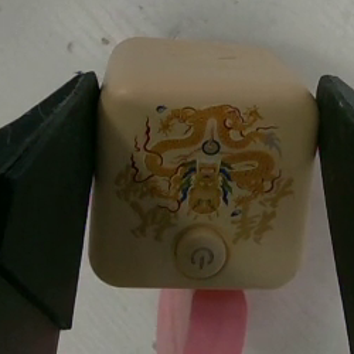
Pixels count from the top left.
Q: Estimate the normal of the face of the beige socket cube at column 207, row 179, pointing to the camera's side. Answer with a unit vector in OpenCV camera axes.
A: [0.03, 0.51, -0.86]
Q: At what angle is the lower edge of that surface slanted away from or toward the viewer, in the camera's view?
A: 31 degrees away from the viewer.
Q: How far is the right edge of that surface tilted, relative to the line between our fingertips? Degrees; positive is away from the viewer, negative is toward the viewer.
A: 5
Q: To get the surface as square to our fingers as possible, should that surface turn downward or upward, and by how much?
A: Turn it 35 degrees downward.
